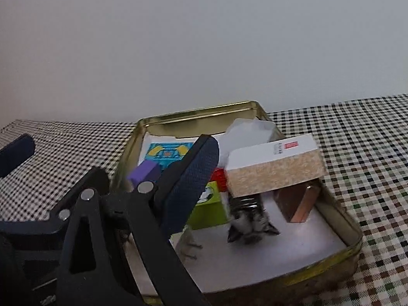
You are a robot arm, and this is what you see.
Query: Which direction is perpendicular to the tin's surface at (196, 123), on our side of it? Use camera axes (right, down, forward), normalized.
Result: x=0.01, y=0.37, z=-0.93
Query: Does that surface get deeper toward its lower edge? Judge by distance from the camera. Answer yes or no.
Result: yes
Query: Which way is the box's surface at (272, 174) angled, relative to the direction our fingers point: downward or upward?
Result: upward
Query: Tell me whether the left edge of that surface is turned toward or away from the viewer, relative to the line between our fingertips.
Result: toward the viewer
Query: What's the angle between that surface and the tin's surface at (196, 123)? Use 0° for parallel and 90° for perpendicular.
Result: 18 degrees
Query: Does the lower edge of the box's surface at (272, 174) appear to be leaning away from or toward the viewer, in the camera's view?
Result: away from the viewer
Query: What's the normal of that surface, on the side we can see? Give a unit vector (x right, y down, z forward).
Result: x=-0.29, y=0.30, z=-0.91
